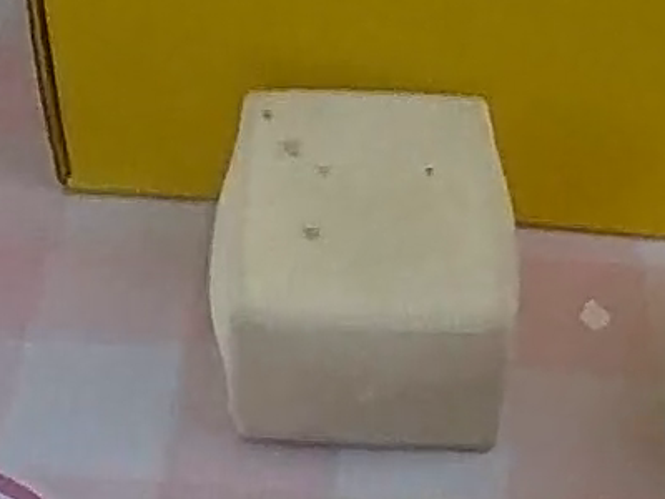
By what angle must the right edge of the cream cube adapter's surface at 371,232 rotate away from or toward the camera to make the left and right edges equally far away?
turn it 5° toward the camera
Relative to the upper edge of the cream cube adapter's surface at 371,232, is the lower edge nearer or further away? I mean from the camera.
nearer
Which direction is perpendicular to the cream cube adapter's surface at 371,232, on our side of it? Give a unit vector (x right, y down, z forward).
(0.04, -0.64, -0.77)
